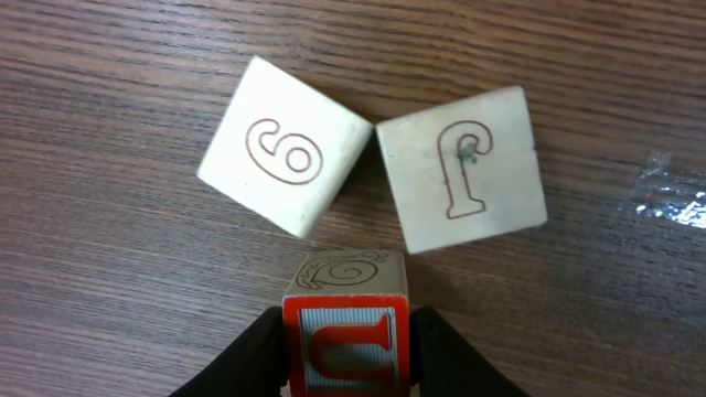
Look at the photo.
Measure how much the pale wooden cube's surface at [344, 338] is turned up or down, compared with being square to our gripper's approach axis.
Up by 16 degrees
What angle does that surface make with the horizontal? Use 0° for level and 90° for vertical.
2 degrees
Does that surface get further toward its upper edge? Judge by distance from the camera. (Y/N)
N
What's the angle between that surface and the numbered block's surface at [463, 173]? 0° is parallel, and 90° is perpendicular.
2 degrees
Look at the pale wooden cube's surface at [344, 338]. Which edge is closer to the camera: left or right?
Right
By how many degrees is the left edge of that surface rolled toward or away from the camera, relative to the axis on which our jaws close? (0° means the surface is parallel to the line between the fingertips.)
Away by 6 degrees
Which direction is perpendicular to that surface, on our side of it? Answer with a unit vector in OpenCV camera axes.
x=-0.10, y=0.16, z=-0.98
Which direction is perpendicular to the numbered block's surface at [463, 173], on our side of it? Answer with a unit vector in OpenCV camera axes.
x=-0.11, y=0.20, z=-0.97
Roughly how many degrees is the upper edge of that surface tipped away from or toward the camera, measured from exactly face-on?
Toward by 8 degrees
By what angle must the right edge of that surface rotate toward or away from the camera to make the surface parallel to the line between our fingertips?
Turn it away from the camera by 6 degrees
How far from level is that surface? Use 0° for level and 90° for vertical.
0 degrees
